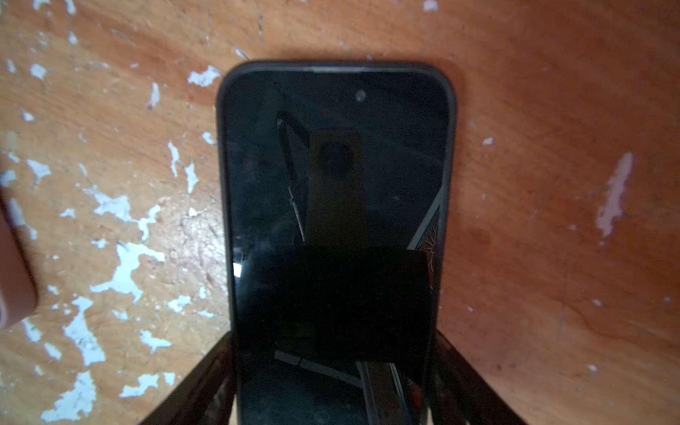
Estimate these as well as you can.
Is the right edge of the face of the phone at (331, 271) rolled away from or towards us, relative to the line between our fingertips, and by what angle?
1 degree towards
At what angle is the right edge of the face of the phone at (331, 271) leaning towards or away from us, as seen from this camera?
2 degrees towards
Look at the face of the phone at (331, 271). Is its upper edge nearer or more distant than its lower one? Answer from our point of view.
nearer
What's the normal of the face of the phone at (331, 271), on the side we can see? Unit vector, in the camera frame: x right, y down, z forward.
x=0.01, y=0.15, z=-0.99
